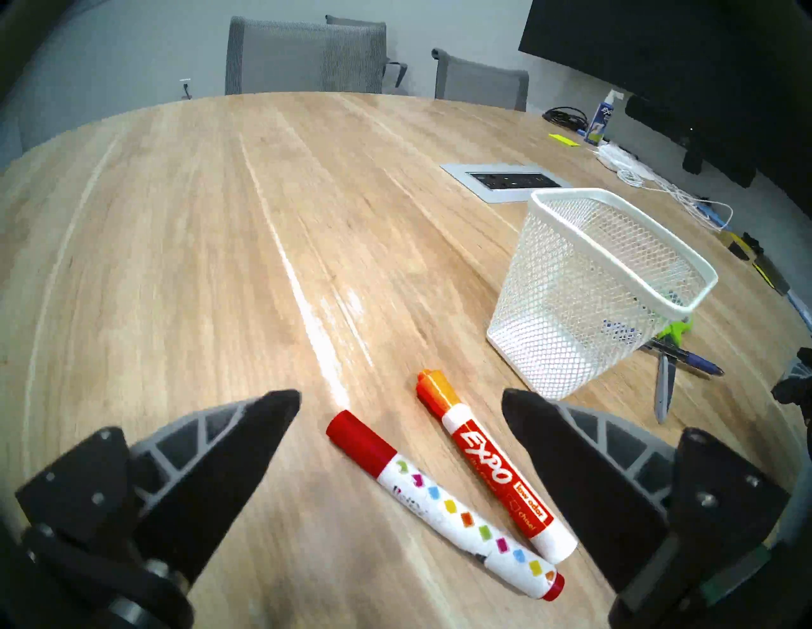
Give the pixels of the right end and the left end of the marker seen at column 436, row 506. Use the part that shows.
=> column 559, row 593 and column 333, row 418
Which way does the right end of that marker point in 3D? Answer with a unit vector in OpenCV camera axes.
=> [0.78, 0.53, -0.32]
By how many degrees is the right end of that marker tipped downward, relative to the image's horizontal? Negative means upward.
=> 38
